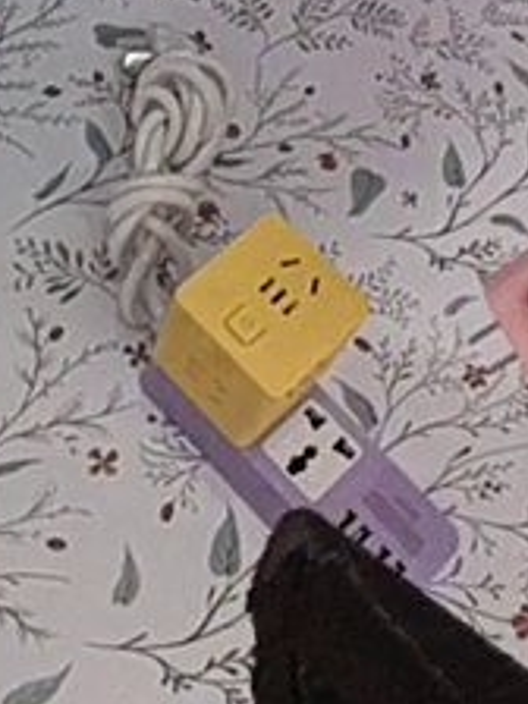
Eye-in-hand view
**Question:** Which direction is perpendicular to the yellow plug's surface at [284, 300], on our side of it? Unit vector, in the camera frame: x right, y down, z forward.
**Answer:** x=0.23, y=-0.40, z=-0.89

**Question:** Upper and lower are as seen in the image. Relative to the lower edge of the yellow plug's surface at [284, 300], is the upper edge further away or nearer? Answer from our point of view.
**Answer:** further away

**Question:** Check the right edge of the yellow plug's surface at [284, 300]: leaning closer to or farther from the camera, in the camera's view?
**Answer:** farther

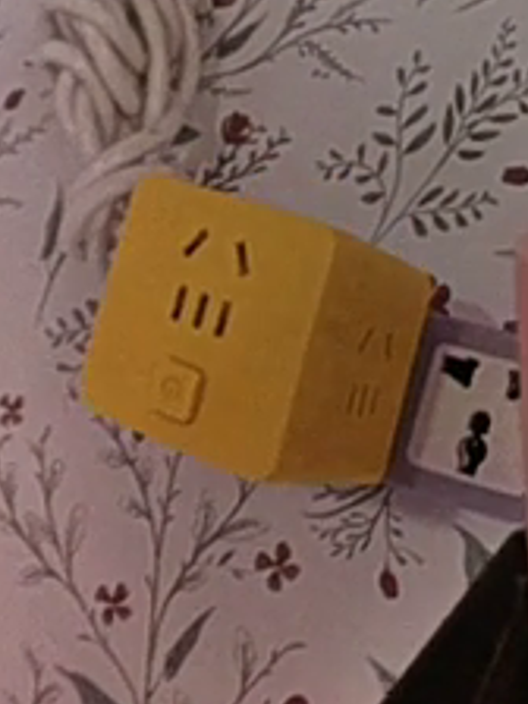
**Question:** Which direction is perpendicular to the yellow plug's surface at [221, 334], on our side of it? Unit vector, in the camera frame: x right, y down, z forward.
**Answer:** x=-0.50, y=-0.12, z=-0.86

